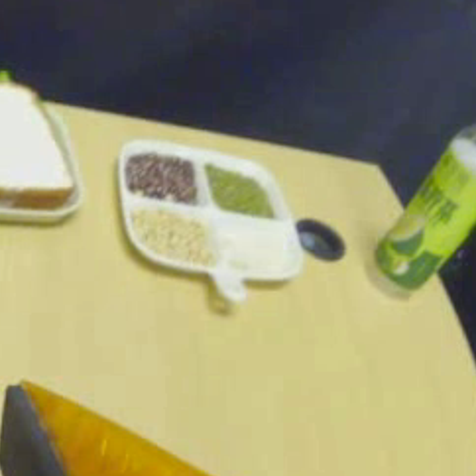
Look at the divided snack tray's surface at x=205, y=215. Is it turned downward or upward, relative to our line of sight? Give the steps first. Normal (right, down, forward): [0.43, -0.66, -0.62]
Result: Up
